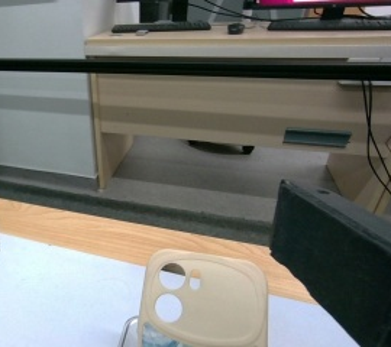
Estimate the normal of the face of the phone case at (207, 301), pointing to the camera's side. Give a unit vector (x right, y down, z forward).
(0.01, -0.39, -0.92)
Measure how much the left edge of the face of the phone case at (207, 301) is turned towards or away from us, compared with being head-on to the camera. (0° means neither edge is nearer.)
3° towards us.
